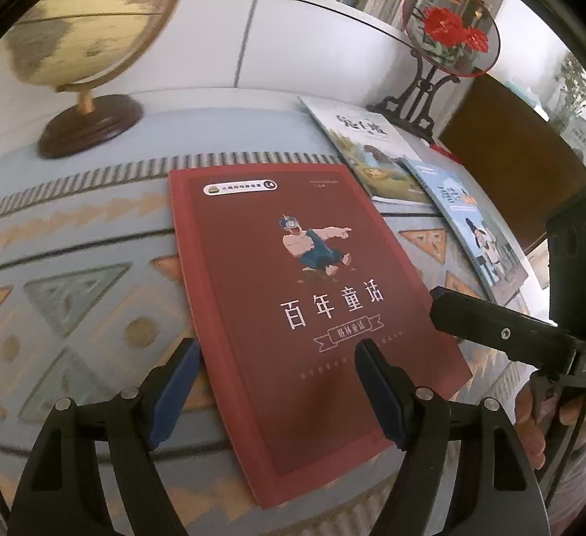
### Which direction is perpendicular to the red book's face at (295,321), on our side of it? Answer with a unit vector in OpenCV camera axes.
x=0.28, y=-0.51, z=-0.82

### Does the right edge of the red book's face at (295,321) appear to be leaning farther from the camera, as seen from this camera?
yes

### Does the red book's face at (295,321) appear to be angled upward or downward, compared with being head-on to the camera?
up

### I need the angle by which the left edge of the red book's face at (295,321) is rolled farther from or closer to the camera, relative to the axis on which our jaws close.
12 degrees closer

